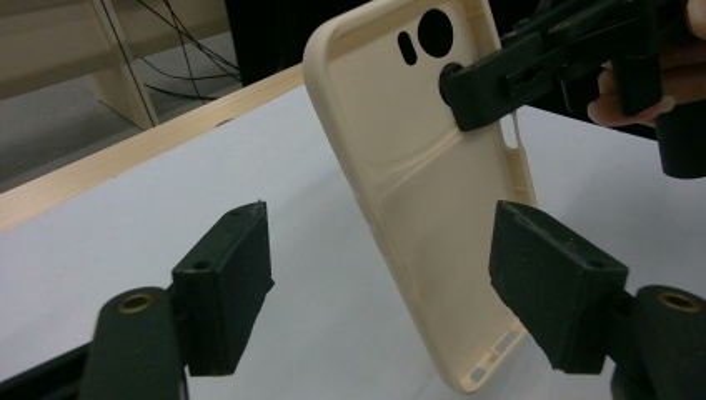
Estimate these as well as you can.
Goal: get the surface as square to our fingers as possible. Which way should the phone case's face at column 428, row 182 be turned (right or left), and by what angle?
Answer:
Turn it left by 32°
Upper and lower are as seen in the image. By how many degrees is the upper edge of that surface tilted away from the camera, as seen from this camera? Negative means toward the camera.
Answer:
-7
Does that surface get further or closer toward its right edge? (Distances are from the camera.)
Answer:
Further
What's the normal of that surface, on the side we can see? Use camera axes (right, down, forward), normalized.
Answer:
(0.52, 0.12, -0.84)
